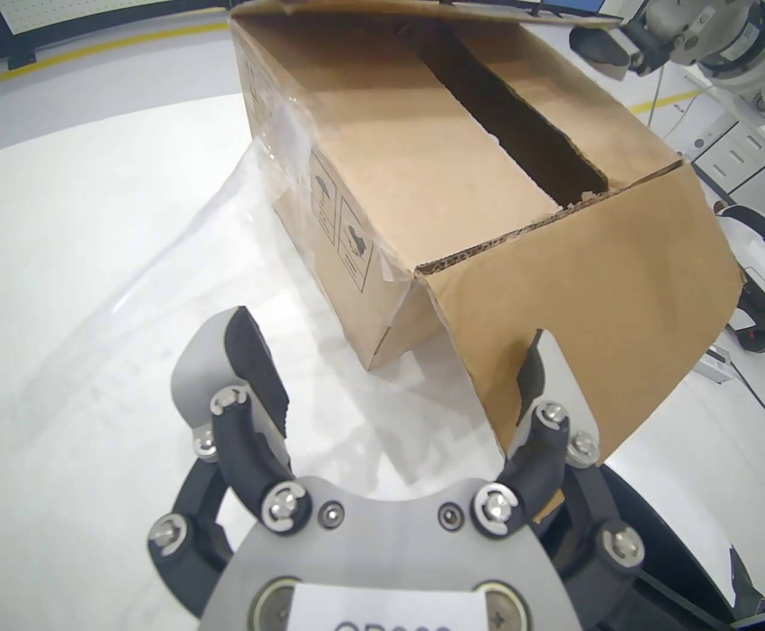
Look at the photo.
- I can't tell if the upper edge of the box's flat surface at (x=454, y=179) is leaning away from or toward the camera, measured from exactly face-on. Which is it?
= away from the camera
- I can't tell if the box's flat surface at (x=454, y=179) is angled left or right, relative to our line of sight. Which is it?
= right
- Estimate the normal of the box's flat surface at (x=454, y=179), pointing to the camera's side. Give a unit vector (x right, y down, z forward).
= x=0.20, y=-0.40, z=-0.90
